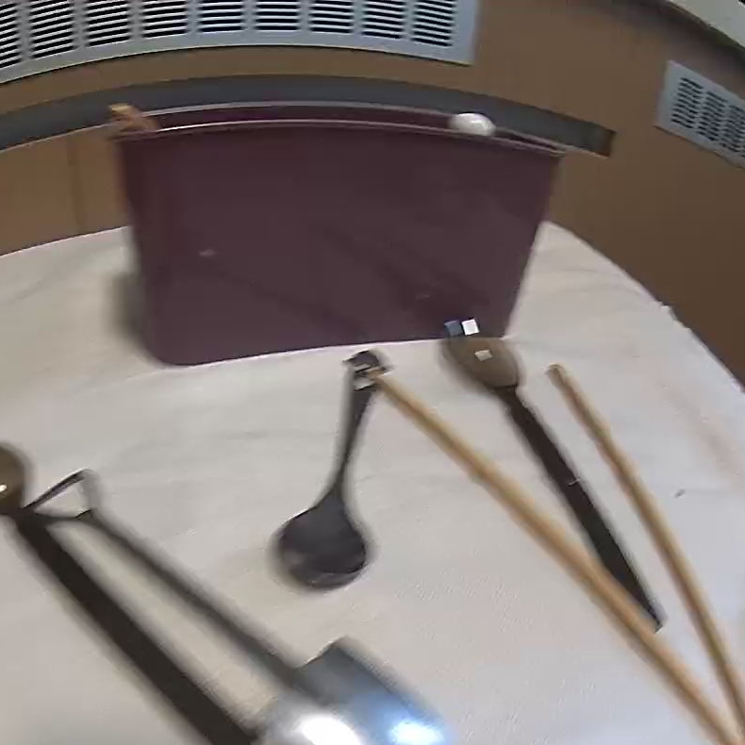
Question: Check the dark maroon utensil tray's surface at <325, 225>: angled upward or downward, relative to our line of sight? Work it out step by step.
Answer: Normal (right, down, forward): (0.36, 0.55, -0.76)
Result: down

